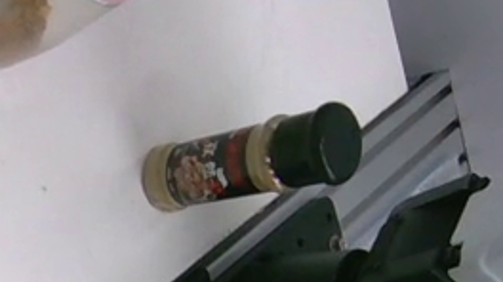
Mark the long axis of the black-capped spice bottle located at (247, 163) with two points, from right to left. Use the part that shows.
(361, 140) and (144, 184)
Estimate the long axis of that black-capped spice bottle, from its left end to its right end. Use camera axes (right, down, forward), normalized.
x=0.85, y=-0.15, z=-0.51
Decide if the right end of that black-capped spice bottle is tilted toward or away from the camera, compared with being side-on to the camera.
toward the camera
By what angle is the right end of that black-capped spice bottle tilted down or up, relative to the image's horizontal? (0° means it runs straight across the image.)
11 deg up
